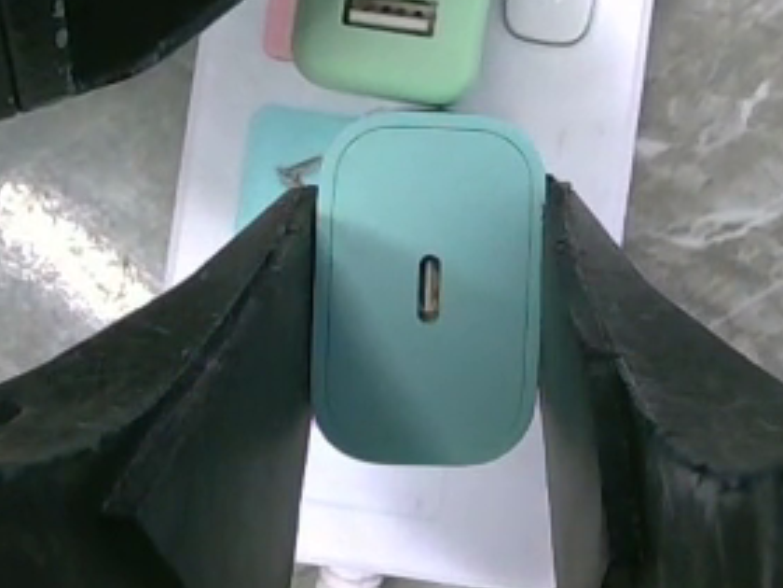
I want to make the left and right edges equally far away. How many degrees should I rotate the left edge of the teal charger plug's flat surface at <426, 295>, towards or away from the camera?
Turn it 3° away from the camera.
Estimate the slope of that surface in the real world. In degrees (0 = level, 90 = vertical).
5°.
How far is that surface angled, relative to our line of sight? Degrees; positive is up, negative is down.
-8
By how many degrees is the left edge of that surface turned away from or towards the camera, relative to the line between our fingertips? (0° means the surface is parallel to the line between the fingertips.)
6° towards.
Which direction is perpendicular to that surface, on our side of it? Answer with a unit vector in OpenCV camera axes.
[0.02, 0.14, -0.99]
